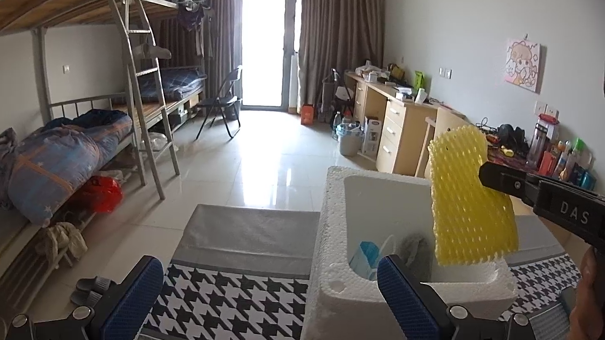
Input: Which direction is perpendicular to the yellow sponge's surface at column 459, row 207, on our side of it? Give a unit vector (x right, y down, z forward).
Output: [-0.50, -0.50, -0.71]
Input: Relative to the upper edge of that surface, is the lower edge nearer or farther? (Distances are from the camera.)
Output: Nearer.
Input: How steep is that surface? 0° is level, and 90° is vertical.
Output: 44 degrees.
